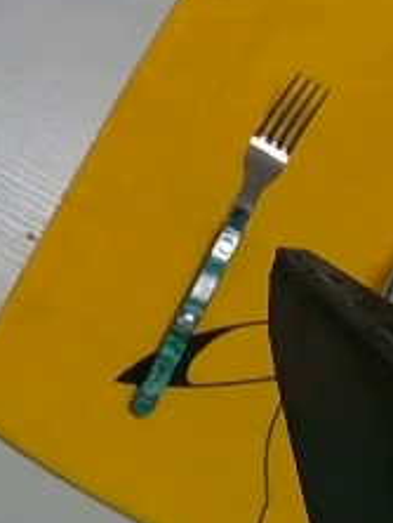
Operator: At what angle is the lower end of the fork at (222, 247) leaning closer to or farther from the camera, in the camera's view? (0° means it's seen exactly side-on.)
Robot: Closer to the camera by 17 degrees.
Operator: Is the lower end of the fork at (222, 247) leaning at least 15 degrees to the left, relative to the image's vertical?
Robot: Yes.
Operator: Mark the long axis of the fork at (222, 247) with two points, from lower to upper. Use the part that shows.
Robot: (138, 417) and (306, 77)
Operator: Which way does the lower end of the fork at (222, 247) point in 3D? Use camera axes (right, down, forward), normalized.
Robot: [-0.43, 0.86, -0.26]
